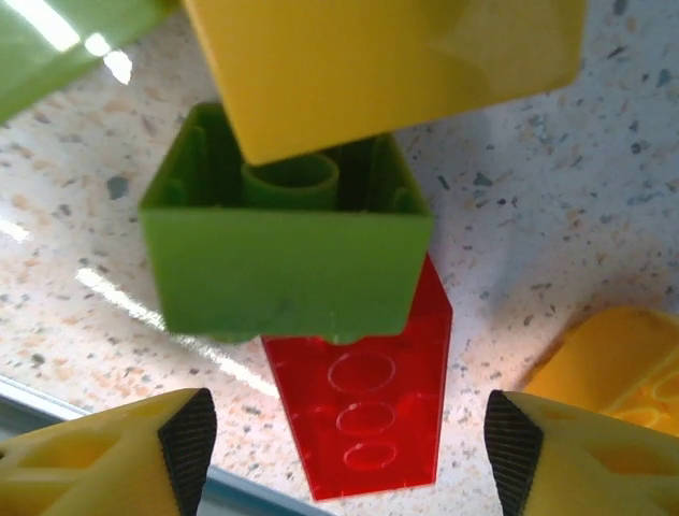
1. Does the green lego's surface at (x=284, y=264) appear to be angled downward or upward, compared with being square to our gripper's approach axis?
downward
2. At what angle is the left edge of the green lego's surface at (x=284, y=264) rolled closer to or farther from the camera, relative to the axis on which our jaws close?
closer to the camera by 6 deg
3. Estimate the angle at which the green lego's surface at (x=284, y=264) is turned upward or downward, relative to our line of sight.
downward by 39 deg
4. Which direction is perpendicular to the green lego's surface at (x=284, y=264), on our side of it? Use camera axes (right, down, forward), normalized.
x=0.09, y=0.62, z=-0.78
